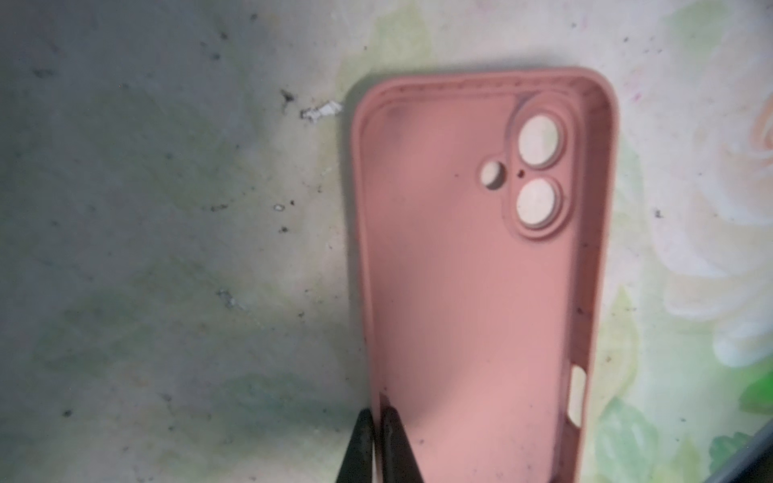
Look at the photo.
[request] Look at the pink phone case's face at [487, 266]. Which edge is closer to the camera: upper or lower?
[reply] the upper edge
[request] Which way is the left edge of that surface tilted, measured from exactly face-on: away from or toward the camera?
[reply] toward the camera
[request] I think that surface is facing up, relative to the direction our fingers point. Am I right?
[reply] yep
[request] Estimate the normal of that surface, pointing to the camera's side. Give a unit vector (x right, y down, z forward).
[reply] x=0.10, y=0.14, z=-0.98
